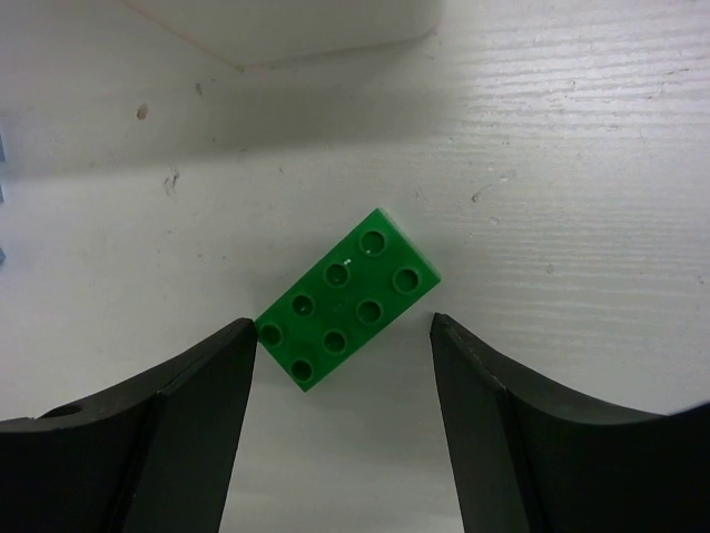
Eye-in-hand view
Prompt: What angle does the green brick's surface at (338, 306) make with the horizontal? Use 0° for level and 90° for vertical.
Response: 1°

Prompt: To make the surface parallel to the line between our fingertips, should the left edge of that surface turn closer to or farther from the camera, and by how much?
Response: Turn it 9° closer to the camera

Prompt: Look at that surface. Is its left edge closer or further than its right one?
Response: Further

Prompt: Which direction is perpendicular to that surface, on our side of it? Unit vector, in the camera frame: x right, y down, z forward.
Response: (-0.17, 0.16, -0.97)

